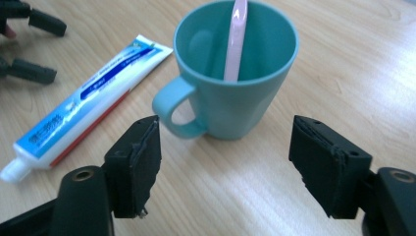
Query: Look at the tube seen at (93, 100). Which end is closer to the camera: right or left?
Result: left
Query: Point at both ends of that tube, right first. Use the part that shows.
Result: (161, 36) and (6, 181)
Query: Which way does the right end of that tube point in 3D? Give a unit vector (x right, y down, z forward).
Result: x=0.48, y=-0.73, z=0.49
